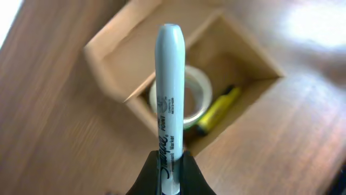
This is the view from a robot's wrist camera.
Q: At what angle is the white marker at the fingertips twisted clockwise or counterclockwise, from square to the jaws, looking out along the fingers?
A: 0 degrees
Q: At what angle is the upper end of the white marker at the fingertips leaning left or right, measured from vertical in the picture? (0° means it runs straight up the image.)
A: 0 degrees
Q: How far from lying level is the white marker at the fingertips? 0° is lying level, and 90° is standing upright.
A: 15 degrees
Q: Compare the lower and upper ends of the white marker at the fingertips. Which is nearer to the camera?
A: upper
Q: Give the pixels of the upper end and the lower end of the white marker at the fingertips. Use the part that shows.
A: (171, 24) and (169, 194)
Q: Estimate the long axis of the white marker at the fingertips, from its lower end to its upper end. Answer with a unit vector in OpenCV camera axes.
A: (0.01, -0.95, -0.31)
